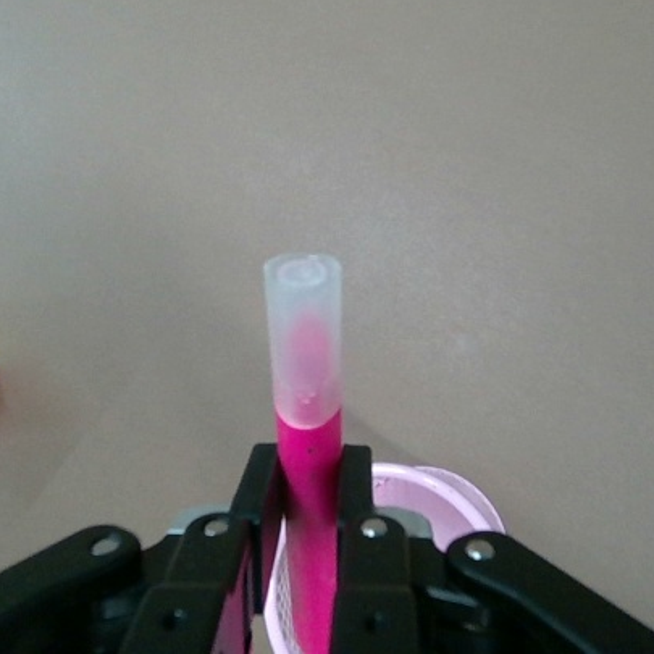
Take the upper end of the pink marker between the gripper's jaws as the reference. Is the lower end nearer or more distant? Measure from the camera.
More distant.
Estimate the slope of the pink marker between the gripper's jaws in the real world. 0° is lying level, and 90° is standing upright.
33°.
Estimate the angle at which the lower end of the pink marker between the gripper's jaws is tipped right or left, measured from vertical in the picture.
2° right.
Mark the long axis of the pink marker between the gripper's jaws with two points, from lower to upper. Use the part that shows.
316,653 and 303,253
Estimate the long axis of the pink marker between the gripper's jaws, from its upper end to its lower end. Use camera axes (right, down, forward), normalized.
[0.02, 0.91, 0.41]
